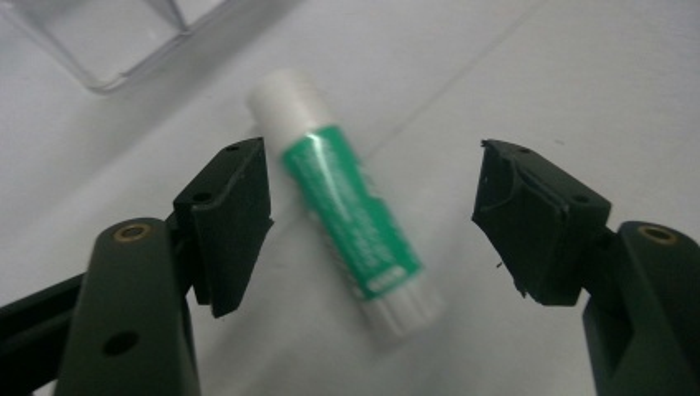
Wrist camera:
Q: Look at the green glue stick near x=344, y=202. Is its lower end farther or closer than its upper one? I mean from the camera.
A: Closer.
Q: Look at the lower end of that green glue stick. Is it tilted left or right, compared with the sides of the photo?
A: Right.
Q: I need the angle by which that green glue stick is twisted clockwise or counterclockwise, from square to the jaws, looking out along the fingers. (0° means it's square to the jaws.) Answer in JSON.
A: {"direction": "counterclockwise", "degrees": 34}
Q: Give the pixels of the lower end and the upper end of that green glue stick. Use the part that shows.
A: x=421, y=328 and x=267, y=76
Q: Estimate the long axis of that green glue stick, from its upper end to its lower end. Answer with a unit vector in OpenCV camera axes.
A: [0.52, 0.84, -0.16]
